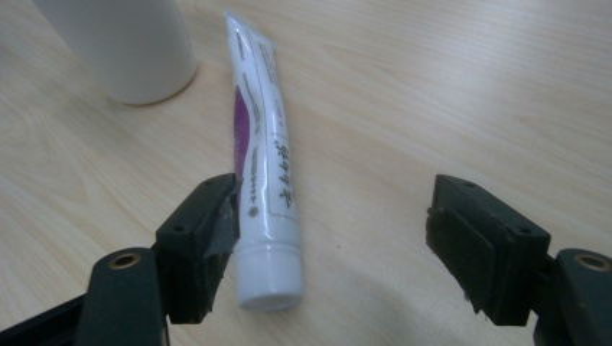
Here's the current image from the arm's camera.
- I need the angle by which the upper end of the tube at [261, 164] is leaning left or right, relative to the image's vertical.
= Left by 4°
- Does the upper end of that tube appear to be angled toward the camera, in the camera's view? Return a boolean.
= False
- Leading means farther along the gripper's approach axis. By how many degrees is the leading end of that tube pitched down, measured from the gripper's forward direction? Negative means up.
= -38
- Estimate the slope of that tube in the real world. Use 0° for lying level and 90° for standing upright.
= 2°
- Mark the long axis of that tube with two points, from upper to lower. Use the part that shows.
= [250, 13] and [272, 310]
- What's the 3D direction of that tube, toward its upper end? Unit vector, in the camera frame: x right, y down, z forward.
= (-0.14, -0.82, 0.56)
